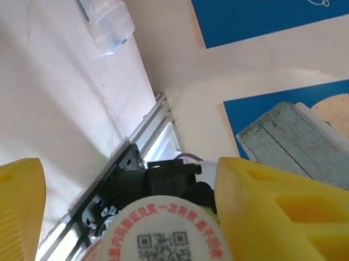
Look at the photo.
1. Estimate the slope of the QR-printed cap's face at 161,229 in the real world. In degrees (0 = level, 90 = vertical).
64 degrees
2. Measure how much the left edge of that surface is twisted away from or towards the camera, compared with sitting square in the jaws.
2 degrees away
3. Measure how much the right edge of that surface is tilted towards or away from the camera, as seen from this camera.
2 degrees away
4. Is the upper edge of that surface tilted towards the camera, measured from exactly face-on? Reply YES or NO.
NO
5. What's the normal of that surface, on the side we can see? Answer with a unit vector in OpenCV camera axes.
[0.05, -0.59, -0.80]
